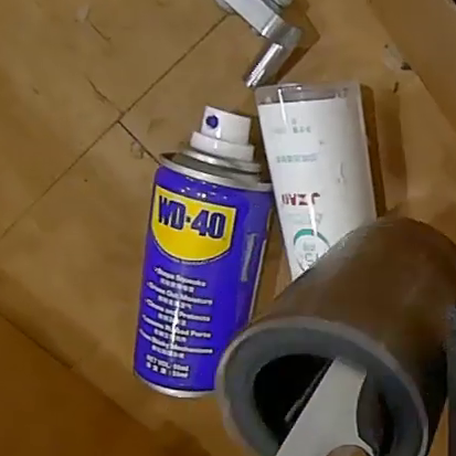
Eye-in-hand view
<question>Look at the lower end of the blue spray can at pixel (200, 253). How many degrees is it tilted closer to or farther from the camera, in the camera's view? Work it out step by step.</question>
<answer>Ends: lower (174, 395); upper (227, 111)
Axis, upper to lower (right, down, forward): [-0.20, 0.95, 0.23]
Result: 17° farther</answer>
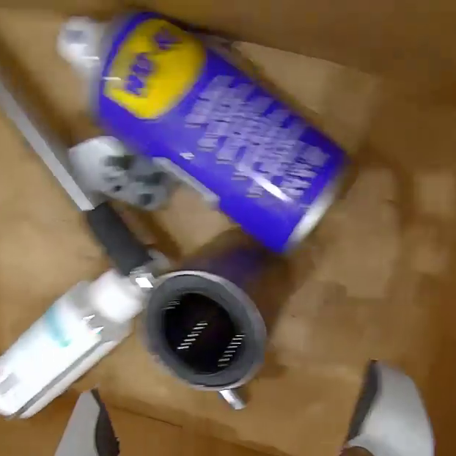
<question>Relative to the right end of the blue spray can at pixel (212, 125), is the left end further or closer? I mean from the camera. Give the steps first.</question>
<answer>Ends: left (66, 18); right (323, 215)
Axis, right to left (right, down, forward): [-0.79, -0.58, 0.19]
Result: further</answer>
